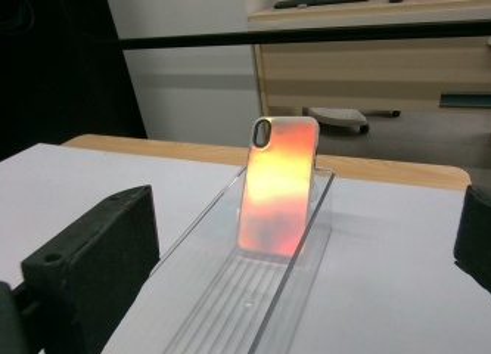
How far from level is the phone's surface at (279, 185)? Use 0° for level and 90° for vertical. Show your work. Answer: Normal (right, down, forward): (-0.37, -0.16, -0.92)
Up: (-0.14, -0.86, -0.50)
Result: 50°.
